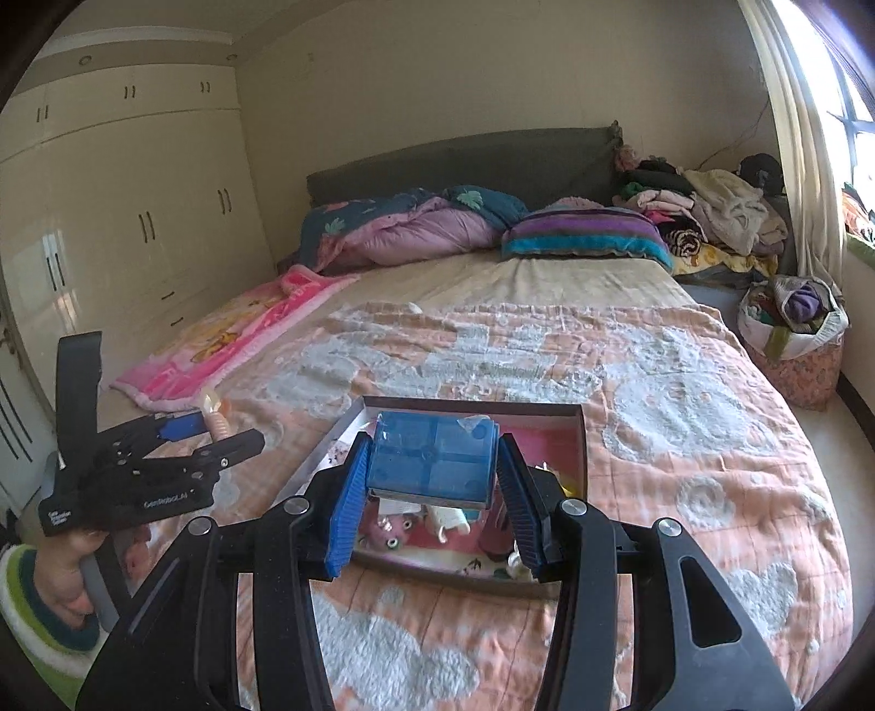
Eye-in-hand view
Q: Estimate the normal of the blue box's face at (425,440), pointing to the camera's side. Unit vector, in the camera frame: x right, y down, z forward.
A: (-0.14, -0.48, -0.86)
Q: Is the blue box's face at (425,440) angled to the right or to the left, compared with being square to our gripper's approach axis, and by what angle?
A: To the left by 12 degrees
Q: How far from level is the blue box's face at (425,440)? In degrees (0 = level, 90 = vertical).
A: 32 degrees
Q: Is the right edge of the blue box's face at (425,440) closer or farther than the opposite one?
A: Closer
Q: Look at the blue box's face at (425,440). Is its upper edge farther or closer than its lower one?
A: Farther
